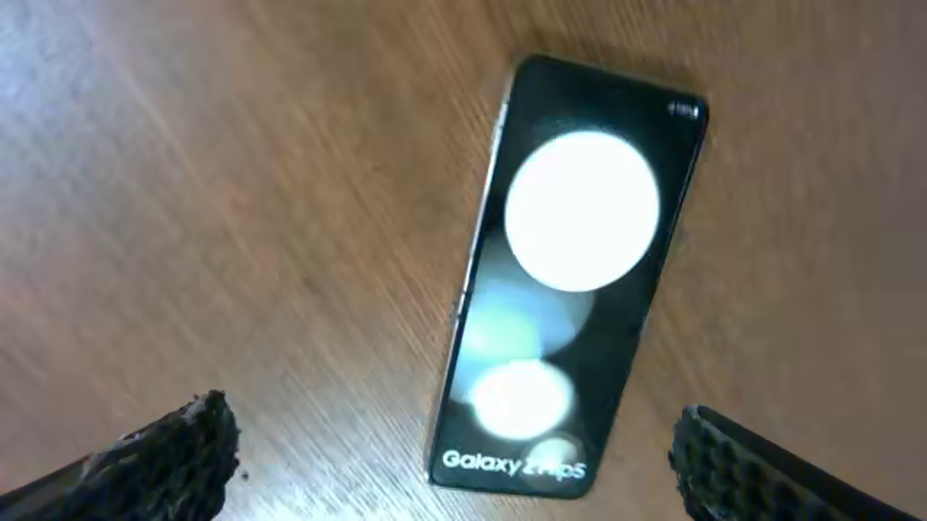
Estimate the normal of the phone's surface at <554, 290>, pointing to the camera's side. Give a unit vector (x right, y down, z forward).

x=0.12, y=0.23, z=-0.97

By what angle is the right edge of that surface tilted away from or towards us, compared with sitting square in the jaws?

away by 7°

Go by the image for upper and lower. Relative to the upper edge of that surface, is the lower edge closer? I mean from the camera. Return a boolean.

false

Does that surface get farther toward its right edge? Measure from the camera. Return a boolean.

true

